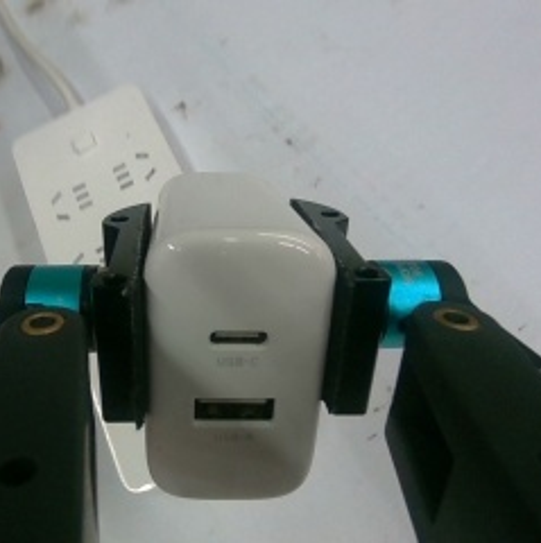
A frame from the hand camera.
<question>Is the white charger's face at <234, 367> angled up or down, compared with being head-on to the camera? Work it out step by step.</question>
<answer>Normal (right, down, forward): (0.14, 0.35, -0.92)
Result: down</answer>
